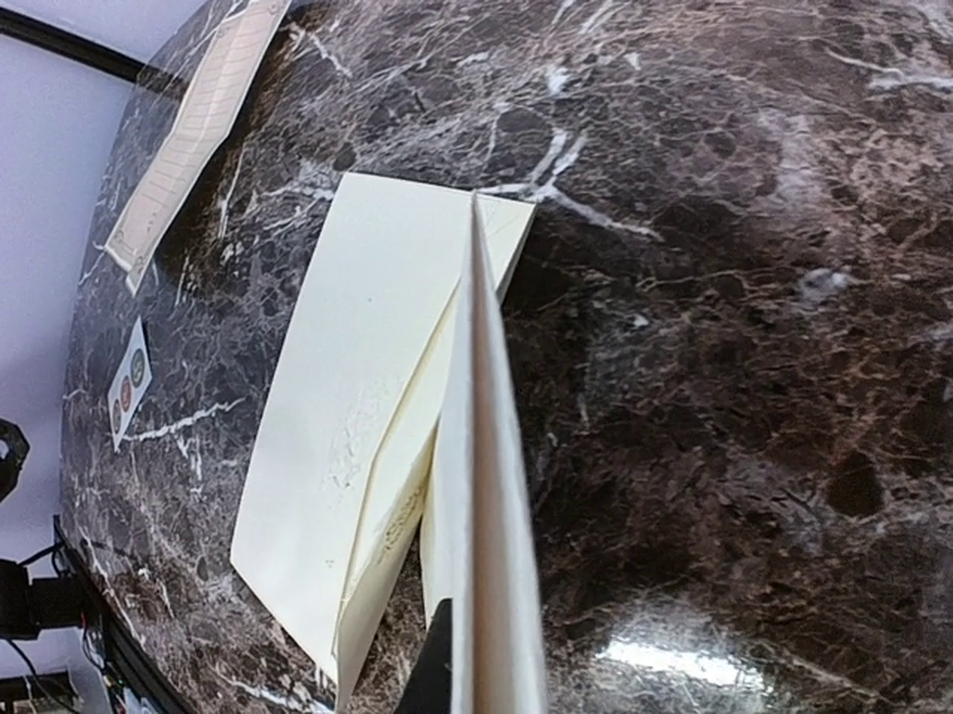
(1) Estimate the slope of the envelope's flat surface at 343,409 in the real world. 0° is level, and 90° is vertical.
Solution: 1°
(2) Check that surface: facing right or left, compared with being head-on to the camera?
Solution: left
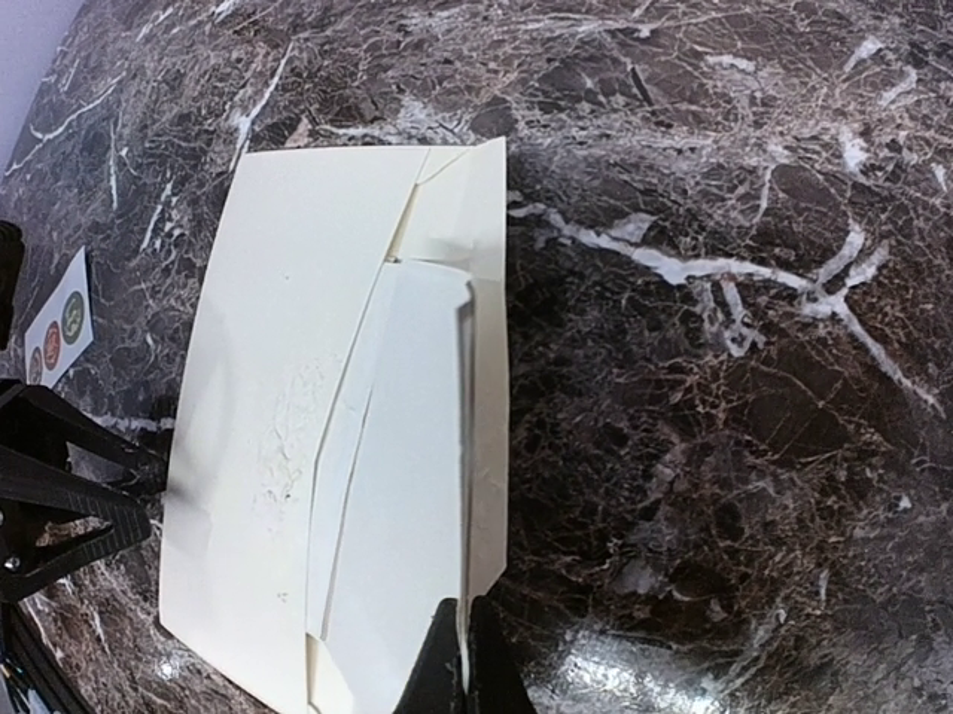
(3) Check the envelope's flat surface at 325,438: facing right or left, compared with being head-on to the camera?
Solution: left
